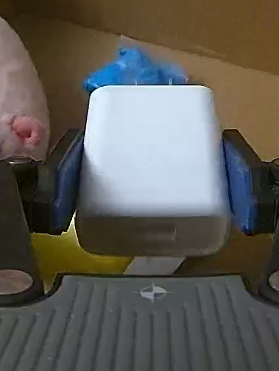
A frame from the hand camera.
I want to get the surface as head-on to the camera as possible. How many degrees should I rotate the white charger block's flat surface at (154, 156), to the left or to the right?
turn it 1 degree to the left
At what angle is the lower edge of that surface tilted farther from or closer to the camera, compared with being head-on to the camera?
37 degrees closer to the camera
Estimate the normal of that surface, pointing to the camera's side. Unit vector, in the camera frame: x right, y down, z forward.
(0.00, -0.55, -0.84)
